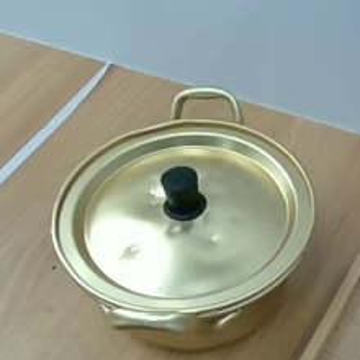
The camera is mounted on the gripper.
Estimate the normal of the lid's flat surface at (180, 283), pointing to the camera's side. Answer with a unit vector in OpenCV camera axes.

x=-0.13, y=-0.74, z=-0.66

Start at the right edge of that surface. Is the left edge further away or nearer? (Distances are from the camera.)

Further away.

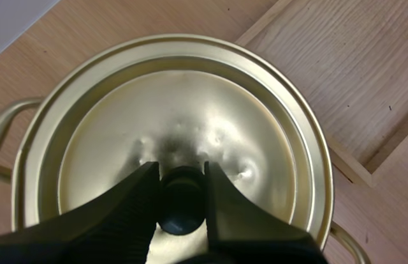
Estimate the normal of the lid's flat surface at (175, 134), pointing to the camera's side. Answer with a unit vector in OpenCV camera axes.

x=0.04, y=0.06, z=-1.00

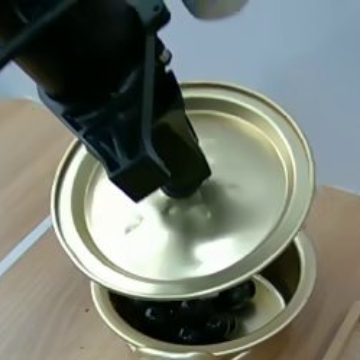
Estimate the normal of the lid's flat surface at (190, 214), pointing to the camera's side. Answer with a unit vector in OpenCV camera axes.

x=-0.23, y=-0.62, z=-0.75

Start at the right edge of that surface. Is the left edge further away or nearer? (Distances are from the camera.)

Further away.

